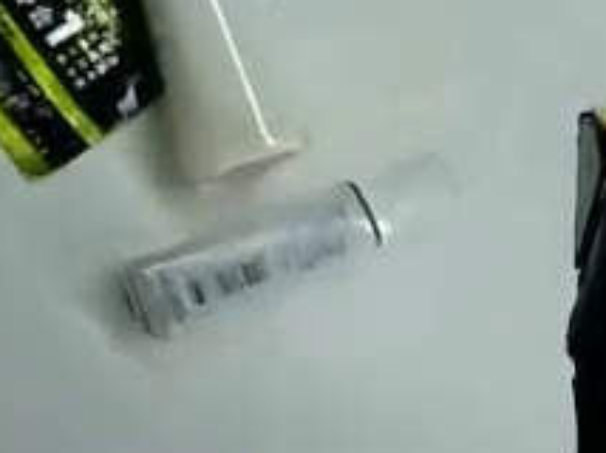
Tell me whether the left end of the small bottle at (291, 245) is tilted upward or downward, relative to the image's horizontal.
down
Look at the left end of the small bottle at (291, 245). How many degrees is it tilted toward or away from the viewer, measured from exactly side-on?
toward by 25 degrees
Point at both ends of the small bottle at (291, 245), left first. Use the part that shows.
(126, 300) and (448, 171)
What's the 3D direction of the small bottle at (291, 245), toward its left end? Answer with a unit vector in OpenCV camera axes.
x=-0.84, y=0.35, z=-0.41
